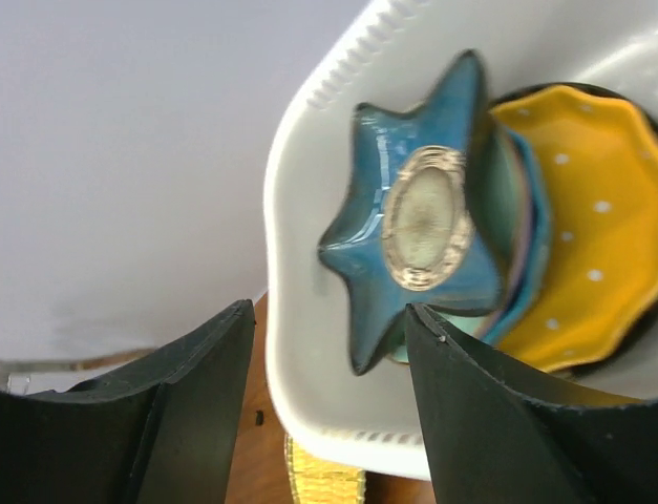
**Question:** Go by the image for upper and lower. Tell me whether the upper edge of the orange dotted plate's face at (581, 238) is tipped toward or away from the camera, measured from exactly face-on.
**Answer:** away from the camera

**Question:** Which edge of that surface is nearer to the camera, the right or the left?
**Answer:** the right edge

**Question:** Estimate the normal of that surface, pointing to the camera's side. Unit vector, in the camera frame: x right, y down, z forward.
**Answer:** [-0.86, -0.13, -0.49]

